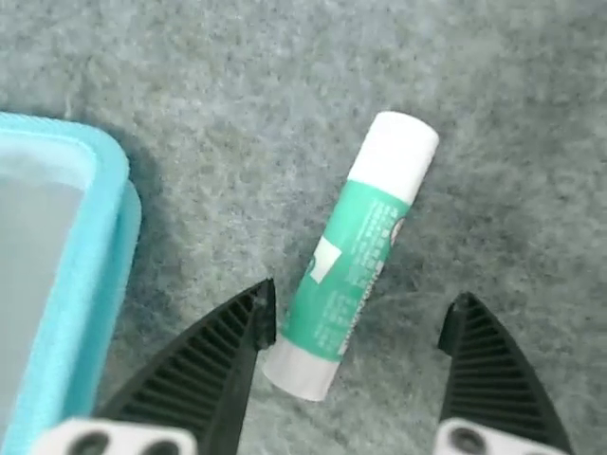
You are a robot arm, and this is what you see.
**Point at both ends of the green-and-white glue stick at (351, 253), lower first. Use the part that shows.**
(290, 393) and (411, 116)

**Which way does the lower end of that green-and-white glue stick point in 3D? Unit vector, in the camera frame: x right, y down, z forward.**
[-0.41, 0.91, -0.05]

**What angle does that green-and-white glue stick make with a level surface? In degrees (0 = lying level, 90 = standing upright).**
0°

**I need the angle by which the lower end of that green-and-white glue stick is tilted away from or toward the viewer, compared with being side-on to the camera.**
3° toward

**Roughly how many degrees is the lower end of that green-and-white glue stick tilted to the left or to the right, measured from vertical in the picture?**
24° left

